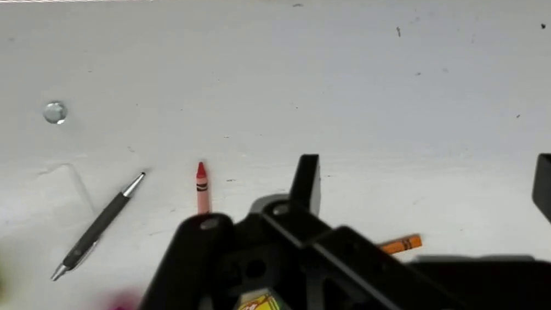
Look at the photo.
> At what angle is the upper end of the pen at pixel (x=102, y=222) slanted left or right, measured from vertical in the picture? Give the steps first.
Ends: upper (x=143, y=171); lower (x=54, y=281)
Result: 39 degrees right.
